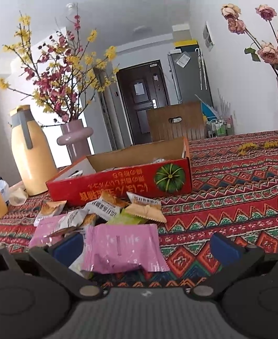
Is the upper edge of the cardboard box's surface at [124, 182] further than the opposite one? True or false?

false

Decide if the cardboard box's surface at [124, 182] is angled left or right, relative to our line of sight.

left

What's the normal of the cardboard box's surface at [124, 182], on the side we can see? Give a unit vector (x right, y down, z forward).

x=-0.19, y=0.38, z=-0.91

